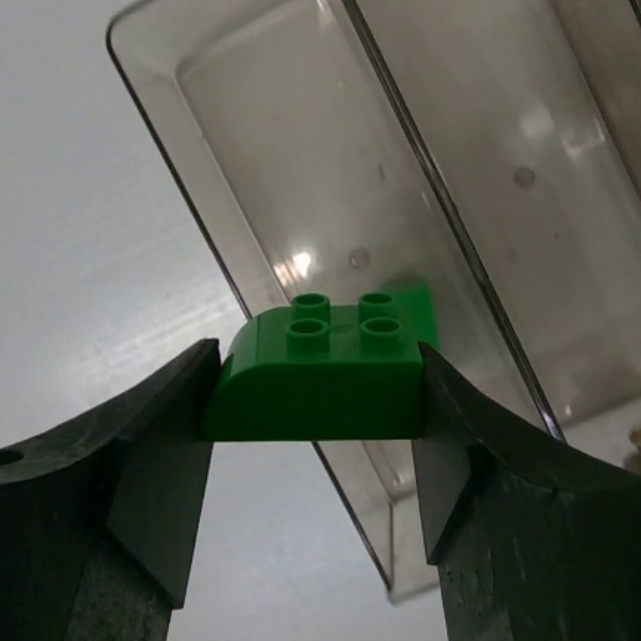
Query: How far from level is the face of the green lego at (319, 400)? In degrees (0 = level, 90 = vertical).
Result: 14 degrees
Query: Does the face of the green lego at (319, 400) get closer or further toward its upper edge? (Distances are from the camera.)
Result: closer
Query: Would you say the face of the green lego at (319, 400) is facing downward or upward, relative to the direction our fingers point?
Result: up
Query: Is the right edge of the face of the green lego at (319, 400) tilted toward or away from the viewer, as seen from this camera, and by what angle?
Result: away by 1 degree
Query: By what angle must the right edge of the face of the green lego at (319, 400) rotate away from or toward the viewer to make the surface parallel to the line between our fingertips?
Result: turn it toward the viewer by 3 degrees
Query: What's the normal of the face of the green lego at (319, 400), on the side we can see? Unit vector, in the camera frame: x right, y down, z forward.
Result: [0.01, 0.40, -0.92]
